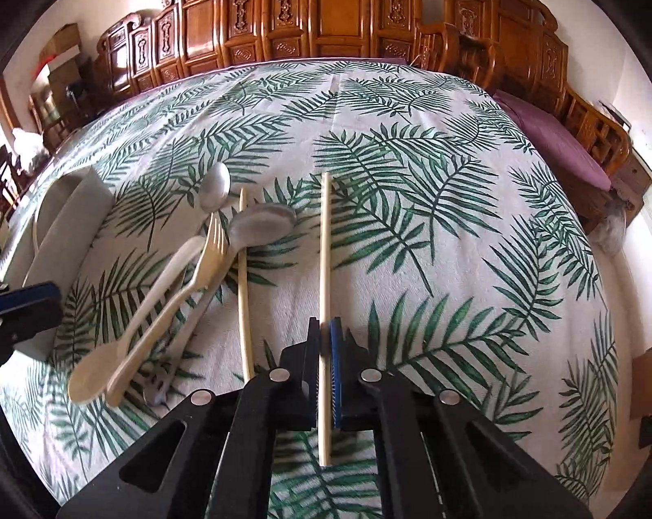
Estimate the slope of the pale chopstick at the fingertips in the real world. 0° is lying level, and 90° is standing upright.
1 deg.
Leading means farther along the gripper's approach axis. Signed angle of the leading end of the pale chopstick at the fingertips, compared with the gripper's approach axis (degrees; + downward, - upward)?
-46
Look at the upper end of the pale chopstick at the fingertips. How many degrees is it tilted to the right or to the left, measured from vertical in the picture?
0 deg.
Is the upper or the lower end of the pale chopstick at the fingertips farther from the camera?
Upper.
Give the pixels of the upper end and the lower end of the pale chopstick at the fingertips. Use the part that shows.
(325, 172) and (324, 466)
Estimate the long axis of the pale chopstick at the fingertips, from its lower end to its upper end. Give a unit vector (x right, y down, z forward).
x=0.00, y=-0.86, z=0.51
